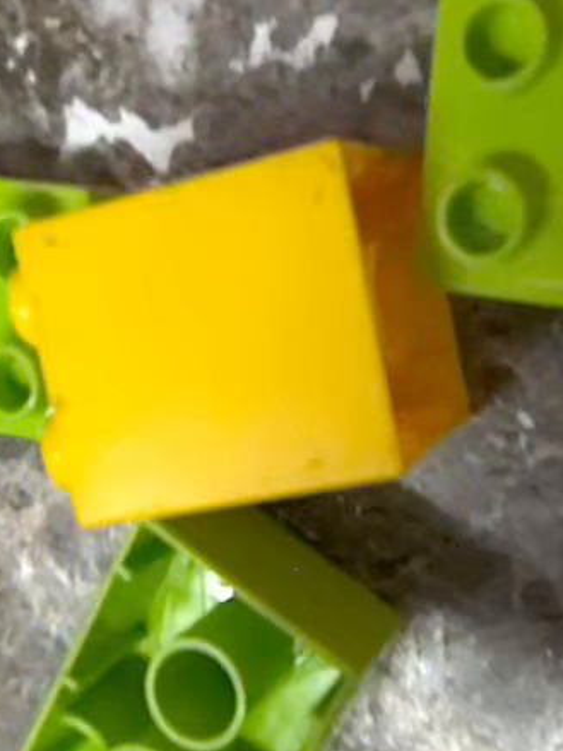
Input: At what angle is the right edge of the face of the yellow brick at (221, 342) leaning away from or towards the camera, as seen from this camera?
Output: towards by 24 degrees
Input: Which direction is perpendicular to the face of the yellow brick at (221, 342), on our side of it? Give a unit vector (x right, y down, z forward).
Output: x=-0.36, y=0.14, z=-0.92
